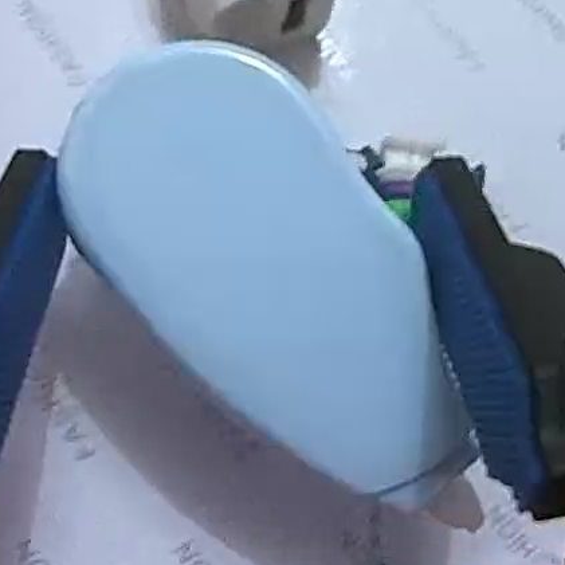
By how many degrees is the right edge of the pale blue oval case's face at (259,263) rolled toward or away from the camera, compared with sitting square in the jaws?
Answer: toward by 3 degrees
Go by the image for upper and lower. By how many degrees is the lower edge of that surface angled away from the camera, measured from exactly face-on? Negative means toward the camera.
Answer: -4
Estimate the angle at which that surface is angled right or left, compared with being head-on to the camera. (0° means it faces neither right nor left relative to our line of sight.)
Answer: 0 degrees
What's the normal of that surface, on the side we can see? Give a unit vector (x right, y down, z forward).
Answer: (0.03, -0.04, -1.00)
